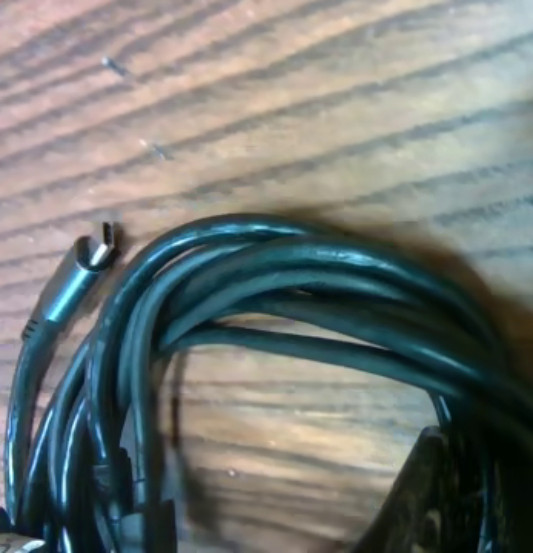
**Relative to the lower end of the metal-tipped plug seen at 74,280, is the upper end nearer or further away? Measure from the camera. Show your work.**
Ends: upper 113,224; lower 31,341
Axis, lower to upper (right, down, forward): (0.52, -0.66, -0.54)
Result: Nearer

